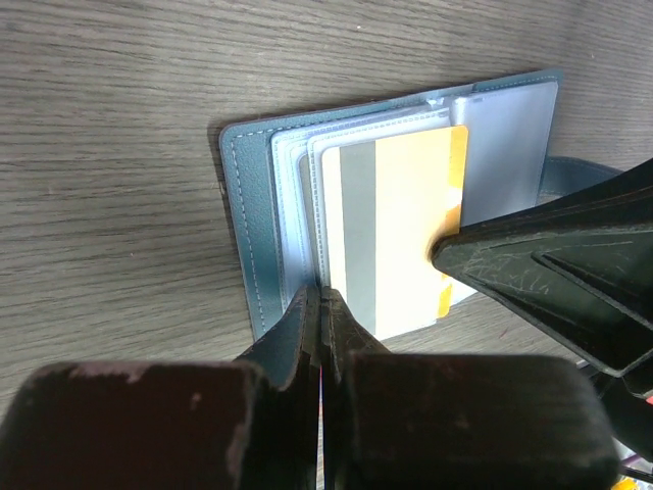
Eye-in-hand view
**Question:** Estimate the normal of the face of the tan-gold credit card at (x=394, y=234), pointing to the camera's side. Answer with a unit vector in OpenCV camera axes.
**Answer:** x=0.41, y=0.42, z=-0.81

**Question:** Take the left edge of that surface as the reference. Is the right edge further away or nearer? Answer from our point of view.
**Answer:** Further away.

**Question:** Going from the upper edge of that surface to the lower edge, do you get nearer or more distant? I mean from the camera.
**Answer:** More distant.

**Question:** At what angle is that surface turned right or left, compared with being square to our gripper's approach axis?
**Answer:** 25° right.

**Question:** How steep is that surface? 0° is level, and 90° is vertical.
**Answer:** 6°.

